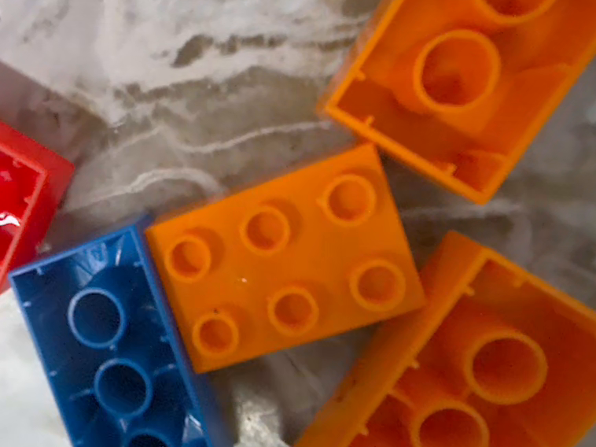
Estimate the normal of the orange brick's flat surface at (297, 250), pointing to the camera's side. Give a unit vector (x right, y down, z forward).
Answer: (0.10, 0.12, -0.99)
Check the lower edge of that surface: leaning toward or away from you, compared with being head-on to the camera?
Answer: Away.
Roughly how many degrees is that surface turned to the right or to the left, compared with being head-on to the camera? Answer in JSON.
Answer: {"direction": "right", "degrees": 6}
